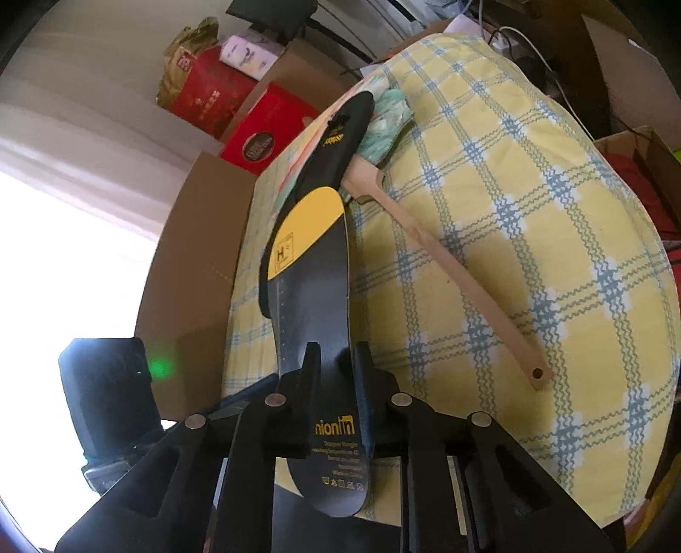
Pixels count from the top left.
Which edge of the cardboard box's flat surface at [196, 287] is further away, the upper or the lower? The upper edge
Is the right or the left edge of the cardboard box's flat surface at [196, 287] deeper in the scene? The right edge
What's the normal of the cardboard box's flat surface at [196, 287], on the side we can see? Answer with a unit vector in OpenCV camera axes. [0.68, -0.35, -0.65]
